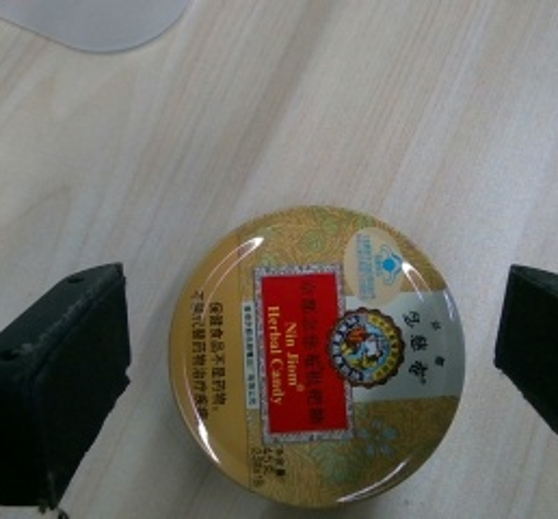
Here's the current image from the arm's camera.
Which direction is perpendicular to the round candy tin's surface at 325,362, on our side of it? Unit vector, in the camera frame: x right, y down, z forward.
(0.02, -0.17, -0.99)

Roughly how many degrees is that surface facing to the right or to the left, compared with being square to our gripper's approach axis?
Right by 1°

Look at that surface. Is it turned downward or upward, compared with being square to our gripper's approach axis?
Up

